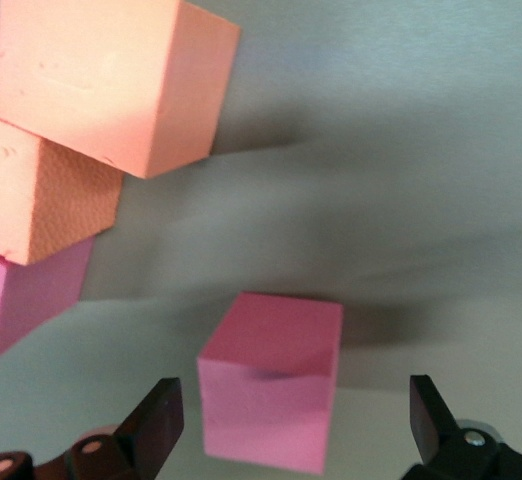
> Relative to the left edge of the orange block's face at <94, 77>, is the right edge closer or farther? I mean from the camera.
Closer
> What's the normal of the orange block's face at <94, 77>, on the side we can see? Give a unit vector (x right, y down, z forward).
[-0.29, 0.35, -0.89]
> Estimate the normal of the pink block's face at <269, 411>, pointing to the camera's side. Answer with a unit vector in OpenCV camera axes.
[-0.28, 0.34, -0.90]
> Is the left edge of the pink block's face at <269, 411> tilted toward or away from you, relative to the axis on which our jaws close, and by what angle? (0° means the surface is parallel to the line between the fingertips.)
Away from me by 9°
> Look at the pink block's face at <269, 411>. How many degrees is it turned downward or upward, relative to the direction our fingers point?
Downward by 14°
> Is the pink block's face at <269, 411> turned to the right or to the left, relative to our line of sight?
To the left
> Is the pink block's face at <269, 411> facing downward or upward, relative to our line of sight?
Downward
